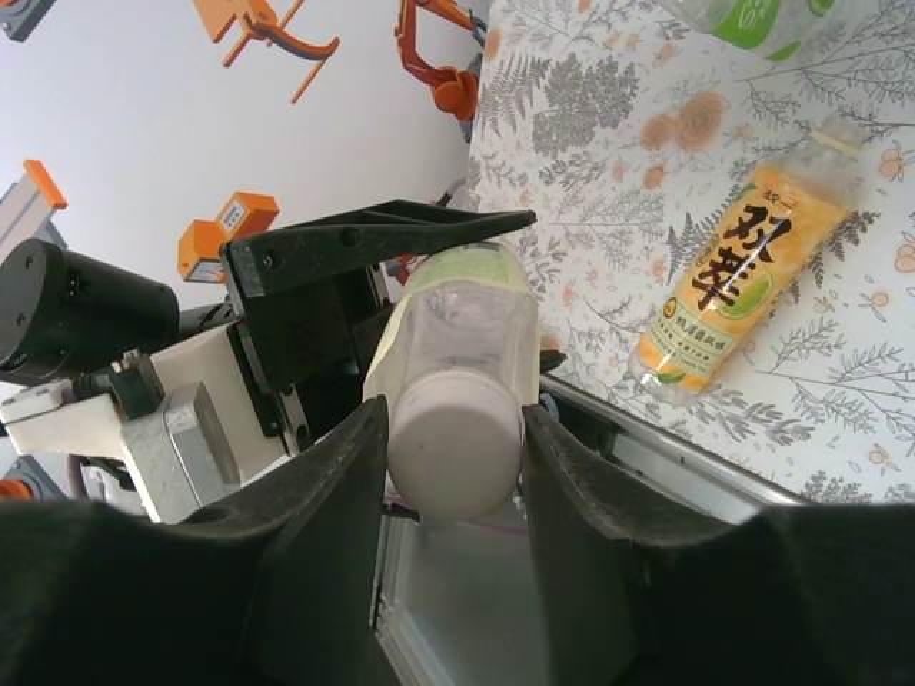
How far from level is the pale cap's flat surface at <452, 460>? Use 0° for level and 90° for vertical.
58 degrees

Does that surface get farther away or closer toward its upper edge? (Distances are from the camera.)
closer

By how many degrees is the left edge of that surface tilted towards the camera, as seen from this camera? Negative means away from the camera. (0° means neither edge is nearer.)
-3

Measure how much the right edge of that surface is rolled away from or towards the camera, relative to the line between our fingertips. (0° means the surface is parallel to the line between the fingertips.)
towards the camera by 2 degrees

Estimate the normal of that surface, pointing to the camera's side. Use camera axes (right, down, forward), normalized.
[-0.04, 0.08, -1.00]

